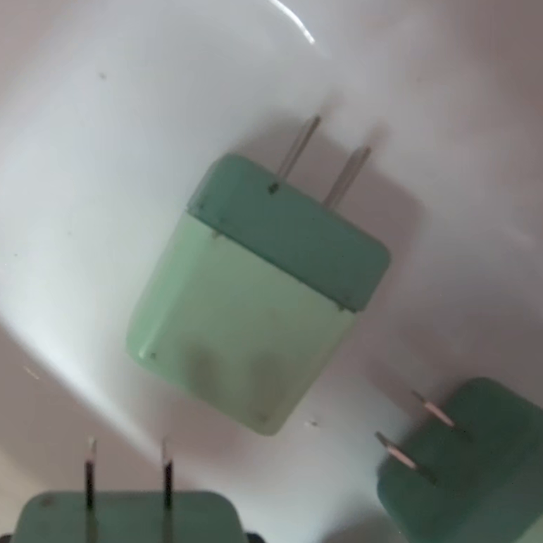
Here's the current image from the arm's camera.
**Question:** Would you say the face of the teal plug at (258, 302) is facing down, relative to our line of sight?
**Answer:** yes

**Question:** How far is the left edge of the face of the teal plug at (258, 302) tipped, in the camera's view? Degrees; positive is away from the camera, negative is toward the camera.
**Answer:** -11

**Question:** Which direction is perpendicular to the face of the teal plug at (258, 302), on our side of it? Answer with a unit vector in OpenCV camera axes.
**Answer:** x=0.21, y=0.20, z=-0.96

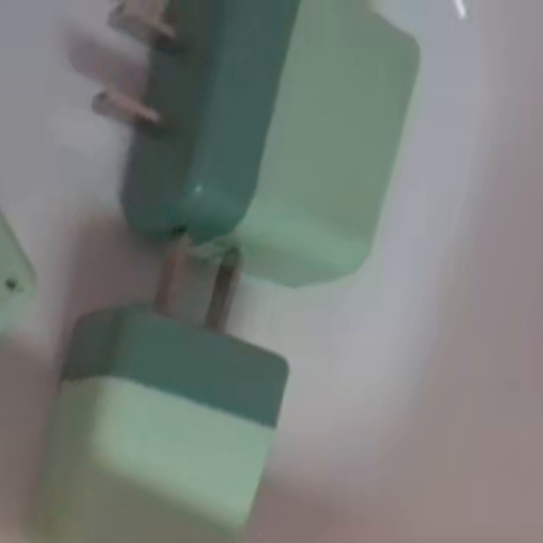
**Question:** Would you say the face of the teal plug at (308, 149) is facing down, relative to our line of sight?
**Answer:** no

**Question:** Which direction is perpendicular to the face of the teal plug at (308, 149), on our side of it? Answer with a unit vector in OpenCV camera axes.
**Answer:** x=0.59, y=-0.12, z=-0.80

